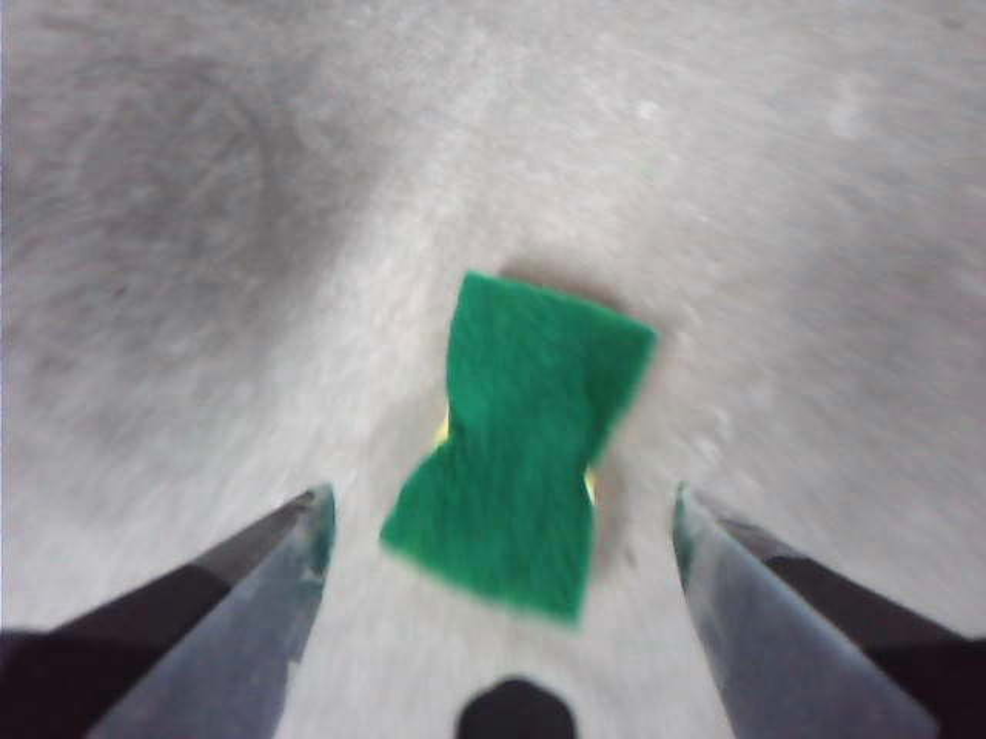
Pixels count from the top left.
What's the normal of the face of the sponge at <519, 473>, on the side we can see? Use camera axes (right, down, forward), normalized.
[0.11, -0.15, -0.98]

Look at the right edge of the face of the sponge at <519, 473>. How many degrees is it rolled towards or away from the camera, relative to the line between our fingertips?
away by 7°

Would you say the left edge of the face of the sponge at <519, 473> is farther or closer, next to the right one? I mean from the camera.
closer

